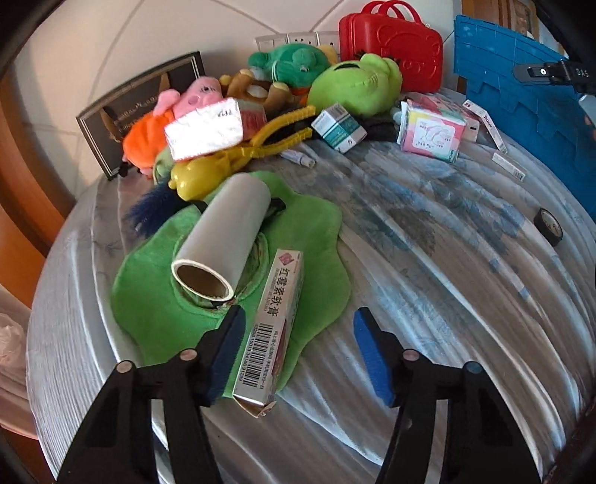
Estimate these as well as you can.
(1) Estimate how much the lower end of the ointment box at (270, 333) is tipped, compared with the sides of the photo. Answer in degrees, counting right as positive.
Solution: -16
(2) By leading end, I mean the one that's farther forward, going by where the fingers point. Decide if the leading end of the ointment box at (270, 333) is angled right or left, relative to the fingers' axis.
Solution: Right.
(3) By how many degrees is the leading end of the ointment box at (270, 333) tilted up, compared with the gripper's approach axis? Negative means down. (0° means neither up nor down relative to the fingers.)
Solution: 36
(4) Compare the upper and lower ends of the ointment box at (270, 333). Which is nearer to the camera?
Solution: The lower end.
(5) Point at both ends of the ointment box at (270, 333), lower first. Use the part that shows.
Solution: (246, 415) and (294, 249)
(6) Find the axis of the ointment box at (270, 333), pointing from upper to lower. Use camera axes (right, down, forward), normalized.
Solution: (-0.21, 0.73, -0.65)
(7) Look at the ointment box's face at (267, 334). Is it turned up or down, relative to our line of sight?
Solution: Up.
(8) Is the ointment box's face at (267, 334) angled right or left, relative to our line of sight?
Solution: Left.
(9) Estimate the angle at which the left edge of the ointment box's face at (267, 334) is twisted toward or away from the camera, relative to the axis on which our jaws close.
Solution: Away from the camera by 7 degrees.
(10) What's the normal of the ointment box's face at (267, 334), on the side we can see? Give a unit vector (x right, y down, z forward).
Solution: (-0.10, -0.67, -0.74)
